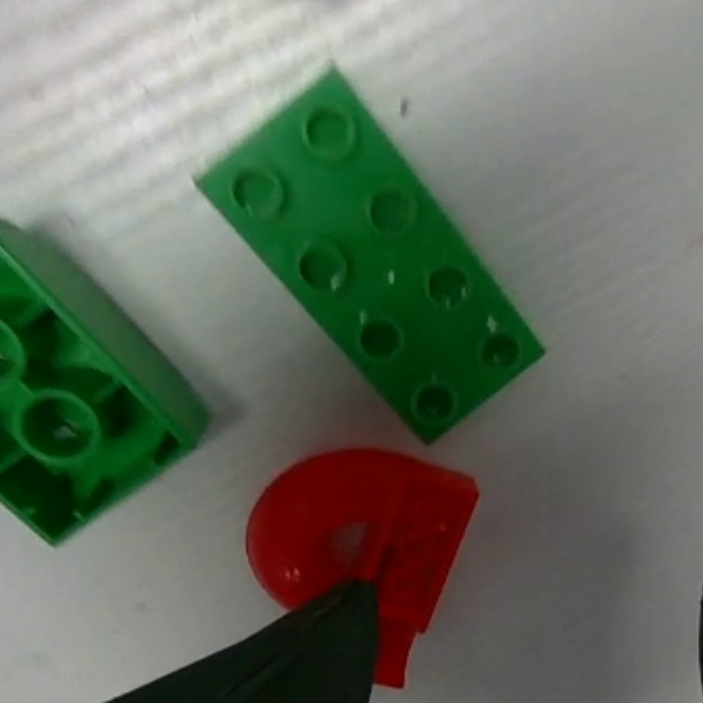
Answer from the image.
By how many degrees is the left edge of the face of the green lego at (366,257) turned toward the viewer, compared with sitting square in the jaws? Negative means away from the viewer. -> 17
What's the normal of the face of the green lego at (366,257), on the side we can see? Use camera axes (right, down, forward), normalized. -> [0.05, 0.21, -0.98]
